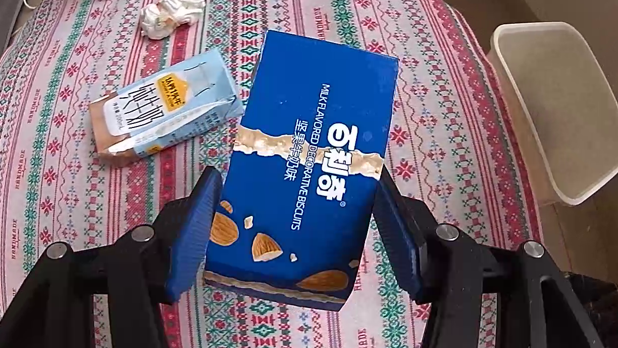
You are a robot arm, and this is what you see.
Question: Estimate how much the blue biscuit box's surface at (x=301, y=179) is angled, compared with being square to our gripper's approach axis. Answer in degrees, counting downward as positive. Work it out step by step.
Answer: Normal (right, down, forward): (0.03, -0.06, -1.00)
Fingers: (-0.05, -0.50, 0.87)
Result: -33

